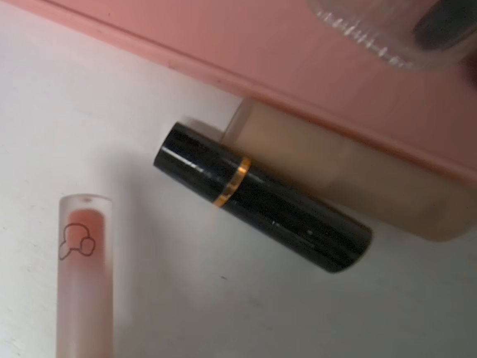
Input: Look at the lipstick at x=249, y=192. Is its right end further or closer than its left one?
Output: further
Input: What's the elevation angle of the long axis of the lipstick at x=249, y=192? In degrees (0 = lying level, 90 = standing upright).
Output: 2°
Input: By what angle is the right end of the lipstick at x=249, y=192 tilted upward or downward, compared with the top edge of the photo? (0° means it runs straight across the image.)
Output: 32° down
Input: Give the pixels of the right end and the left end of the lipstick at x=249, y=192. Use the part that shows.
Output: x=358, y=258 and x=165, y=140
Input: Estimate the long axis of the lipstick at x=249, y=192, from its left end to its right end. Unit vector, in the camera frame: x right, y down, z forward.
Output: (0.81, 0.54, 0.21)
